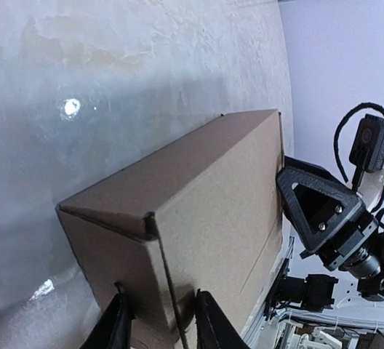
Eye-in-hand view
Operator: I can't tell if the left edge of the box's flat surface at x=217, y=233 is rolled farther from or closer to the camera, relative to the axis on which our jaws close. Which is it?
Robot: Closer.
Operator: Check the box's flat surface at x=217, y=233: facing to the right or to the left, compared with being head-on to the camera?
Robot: Right.
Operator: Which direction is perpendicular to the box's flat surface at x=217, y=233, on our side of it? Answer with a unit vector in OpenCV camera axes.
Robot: [0.86, 0.03, -0.51]
